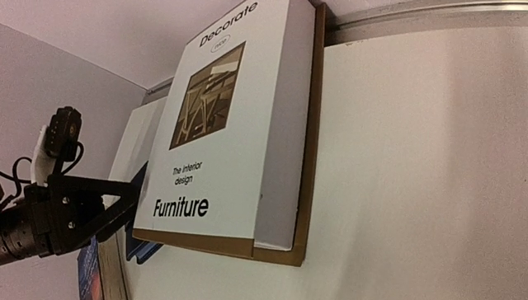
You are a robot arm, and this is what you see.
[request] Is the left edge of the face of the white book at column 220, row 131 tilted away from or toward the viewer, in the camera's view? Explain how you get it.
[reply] Normal (right, down, forward): (-0.65, -0.39, -0.66)
Result: Away
